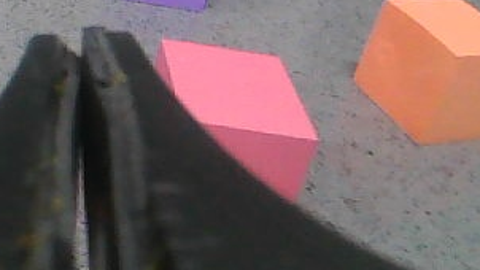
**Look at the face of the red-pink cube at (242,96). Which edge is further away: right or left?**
right

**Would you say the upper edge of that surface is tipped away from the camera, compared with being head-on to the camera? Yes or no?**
yes

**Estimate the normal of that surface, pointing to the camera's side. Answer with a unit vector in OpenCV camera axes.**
[0.29, -0.77, -0.57]

